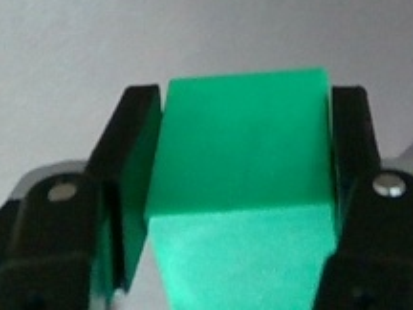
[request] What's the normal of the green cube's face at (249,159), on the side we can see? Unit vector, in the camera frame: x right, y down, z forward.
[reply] [-0.13, -0.65, -0.75]
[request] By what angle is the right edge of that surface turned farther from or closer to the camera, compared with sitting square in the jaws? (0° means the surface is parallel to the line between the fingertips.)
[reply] 3° closer
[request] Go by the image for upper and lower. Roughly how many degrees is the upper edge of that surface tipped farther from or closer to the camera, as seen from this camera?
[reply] 40° farther
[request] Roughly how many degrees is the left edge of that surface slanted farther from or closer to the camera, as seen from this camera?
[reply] 8° farther
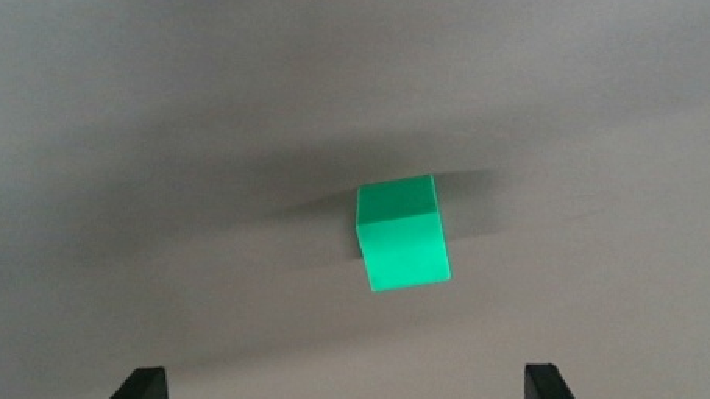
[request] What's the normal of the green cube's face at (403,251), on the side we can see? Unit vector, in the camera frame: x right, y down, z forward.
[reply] [-0.10, 0.45, -0.89]
